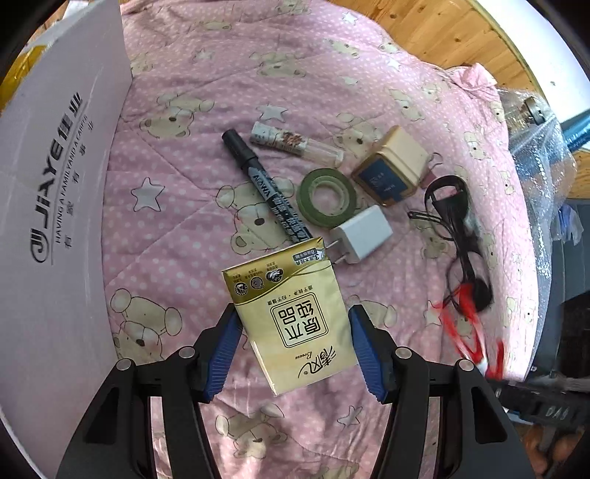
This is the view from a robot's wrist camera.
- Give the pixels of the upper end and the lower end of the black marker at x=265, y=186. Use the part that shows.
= x=226, y=130 and x=304, y=242
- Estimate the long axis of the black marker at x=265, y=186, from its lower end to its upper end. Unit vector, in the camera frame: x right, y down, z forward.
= x=-0.57, y=-0.83, z=0.01
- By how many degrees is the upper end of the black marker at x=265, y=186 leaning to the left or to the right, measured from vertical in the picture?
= 35 degrees left
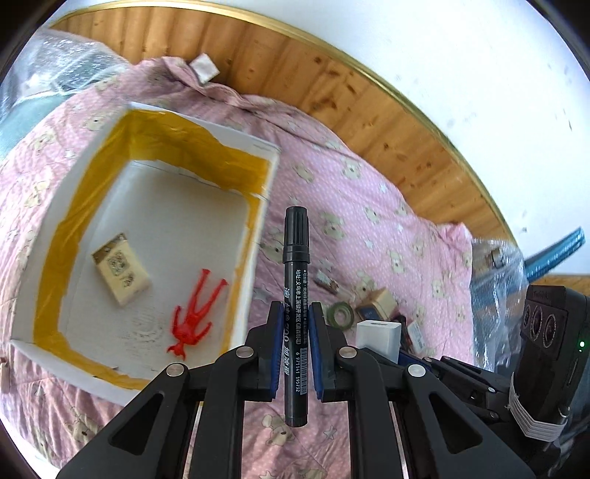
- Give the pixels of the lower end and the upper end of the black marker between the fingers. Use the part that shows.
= x=294, y=426 and x=296, y=206
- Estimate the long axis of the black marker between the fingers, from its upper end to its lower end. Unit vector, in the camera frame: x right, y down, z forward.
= x=-0.01, y=0.96, z=-0.28
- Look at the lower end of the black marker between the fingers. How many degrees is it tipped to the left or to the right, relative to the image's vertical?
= 0 degrees
